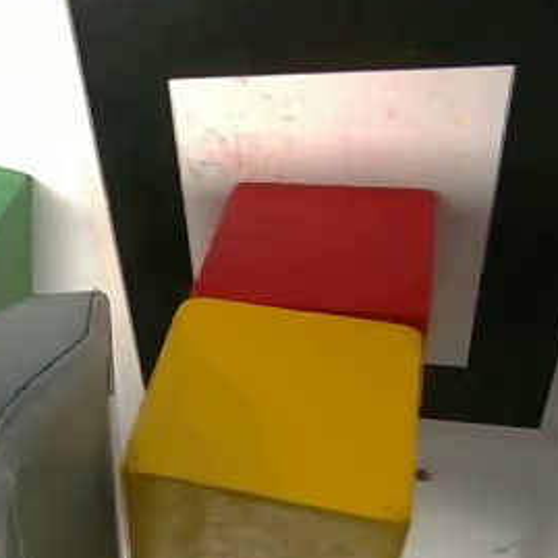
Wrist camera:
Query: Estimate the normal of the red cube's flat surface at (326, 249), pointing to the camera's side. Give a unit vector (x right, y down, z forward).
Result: [0.01, -0.80, -0.59]
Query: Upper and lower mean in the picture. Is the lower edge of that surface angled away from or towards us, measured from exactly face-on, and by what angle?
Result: 55 deg towards.
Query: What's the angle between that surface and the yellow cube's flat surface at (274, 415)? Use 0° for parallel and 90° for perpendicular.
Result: 3 deg.
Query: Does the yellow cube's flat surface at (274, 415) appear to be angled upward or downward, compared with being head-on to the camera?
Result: Up.
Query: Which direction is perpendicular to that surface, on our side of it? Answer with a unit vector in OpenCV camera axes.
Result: [0.03, -0.78, -0.63]
